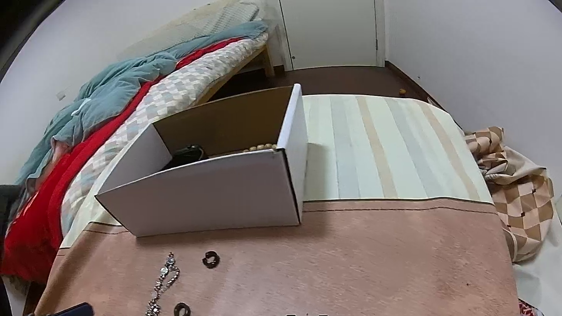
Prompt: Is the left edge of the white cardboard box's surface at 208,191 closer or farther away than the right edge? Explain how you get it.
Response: Normal (right, down, forward): x=-0.11, y=0.60, z=-0.79
Result: Farther away.

